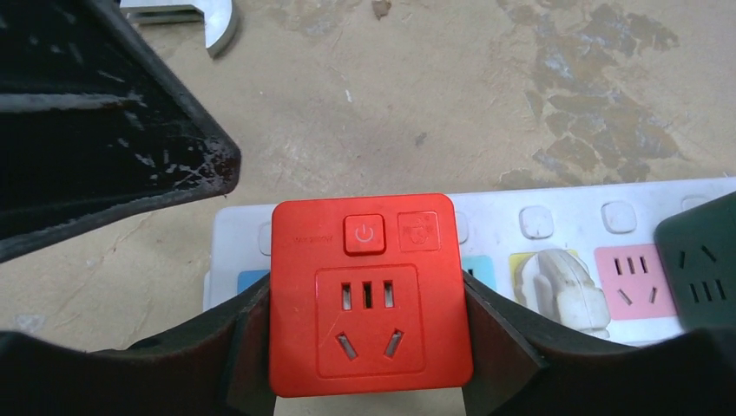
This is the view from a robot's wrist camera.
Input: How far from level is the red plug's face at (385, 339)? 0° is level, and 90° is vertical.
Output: 1 deg.
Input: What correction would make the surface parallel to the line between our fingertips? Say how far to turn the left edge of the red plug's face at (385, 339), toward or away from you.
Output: 0 deg.
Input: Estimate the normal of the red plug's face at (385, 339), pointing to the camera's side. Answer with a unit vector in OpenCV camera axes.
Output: [-0.01, -0.33, -0.94]
